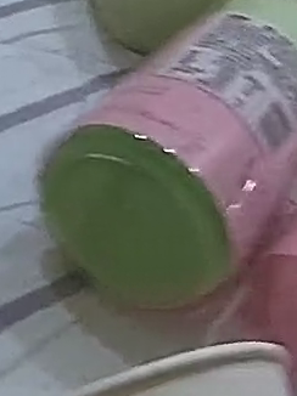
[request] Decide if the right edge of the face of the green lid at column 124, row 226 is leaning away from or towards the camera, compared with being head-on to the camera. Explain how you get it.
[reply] Normal (right, down, forward): x=-0.47, y=0.51, z=-0.72
Result: towards
